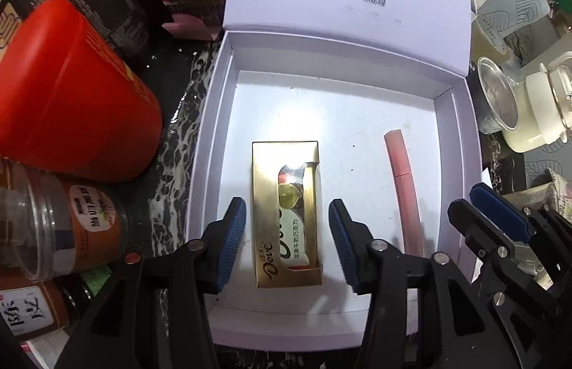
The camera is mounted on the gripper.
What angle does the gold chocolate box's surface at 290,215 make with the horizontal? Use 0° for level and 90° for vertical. 4°
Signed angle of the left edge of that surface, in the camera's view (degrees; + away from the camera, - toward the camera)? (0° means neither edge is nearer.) -7
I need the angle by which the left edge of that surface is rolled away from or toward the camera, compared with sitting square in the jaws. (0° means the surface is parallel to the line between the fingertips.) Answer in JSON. {"direction": "toward", "degrees": 5}
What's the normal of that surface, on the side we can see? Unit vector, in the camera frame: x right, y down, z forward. x=0.10, y=-0.07, z=-0.99
